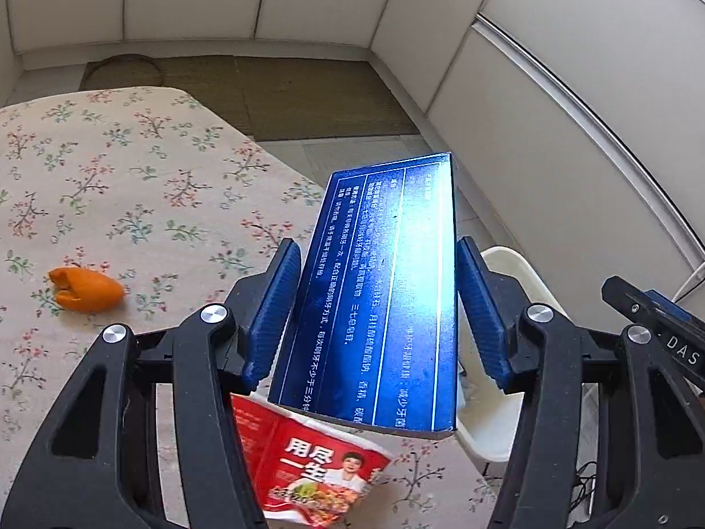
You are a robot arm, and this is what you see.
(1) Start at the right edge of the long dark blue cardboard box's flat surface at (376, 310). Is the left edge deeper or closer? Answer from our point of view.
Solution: Deeper
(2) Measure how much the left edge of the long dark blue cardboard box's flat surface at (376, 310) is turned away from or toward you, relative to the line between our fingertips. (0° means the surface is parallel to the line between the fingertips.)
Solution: 19° away
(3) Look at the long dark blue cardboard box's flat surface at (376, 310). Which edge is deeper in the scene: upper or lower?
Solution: Upper
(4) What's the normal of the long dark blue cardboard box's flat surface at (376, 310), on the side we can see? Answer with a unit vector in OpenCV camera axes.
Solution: x=-0.36, y=-0.61, z=-0.71
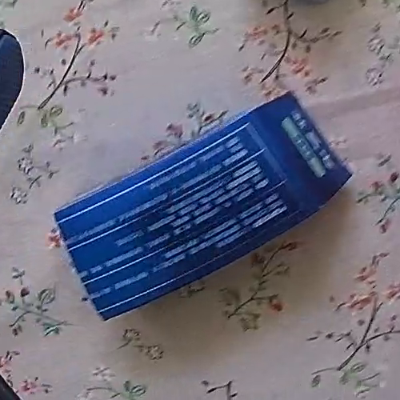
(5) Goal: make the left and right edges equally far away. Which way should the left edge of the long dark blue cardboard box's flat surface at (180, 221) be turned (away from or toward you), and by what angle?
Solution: Turn it 6° toward me
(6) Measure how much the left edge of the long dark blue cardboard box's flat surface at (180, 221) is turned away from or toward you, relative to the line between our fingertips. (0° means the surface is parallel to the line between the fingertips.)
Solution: 2° away
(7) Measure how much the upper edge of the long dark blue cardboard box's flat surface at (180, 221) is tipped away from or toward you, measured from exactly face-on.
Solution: 5° toward
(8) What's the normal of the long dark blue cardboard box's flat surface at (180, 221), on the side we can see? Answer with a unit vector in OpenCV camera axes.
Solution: x=-0.06, y=0.05, z=-1.00
